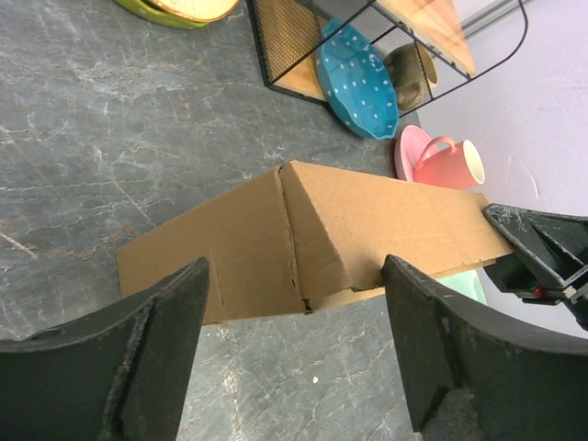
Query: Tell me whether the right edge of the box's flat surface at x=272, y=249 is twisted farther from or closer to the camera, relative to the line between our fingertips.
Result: Closer to the camera
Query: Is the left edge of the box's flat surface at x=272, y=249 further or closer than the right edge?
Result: Further
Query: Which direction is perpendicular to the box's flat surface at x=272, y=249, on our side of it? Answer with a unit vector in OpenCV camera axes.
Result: x=-0.66, y=-0.04, z=-0.75
